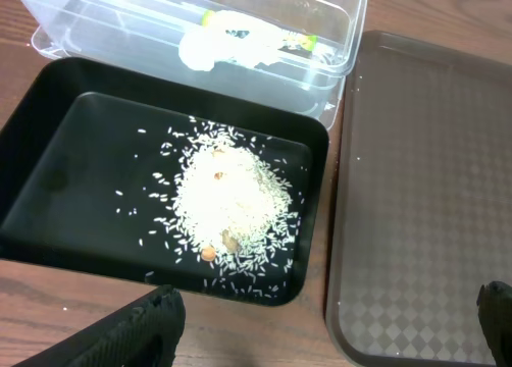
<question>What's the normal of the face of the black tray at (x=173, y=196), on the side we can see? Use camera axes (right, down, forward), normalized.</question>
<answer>(0.02, -0.37, -0.93)</answer>
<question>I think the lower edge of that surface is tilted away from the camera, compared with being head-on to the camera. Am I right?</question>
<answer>No</answer>
